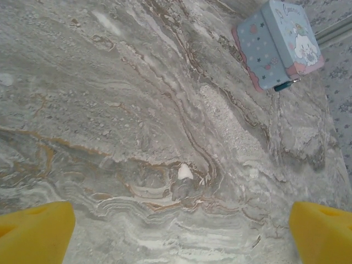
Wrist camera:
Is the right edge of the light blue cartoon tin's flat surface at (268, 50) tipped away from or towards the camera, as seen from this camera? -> towards
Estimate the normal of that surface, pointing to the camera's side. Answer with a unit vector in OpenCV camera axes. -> (-0.73, 0.33, -0.60)
